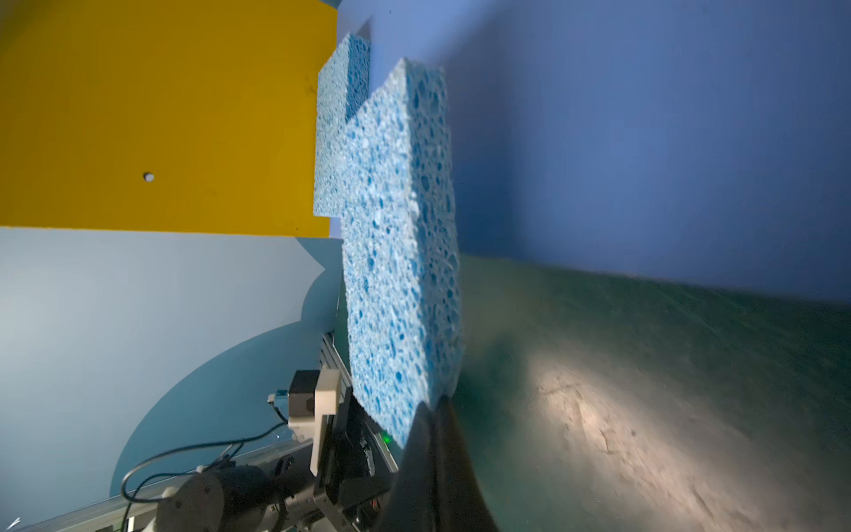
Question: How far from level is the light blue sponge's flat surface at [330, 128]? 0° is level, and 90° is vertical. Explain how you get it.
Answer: Normal (right, down, forward): [-0.80, 0.01, -0.60]
Up: [-0.81, 0.02, -0.58]
Result: 1°.

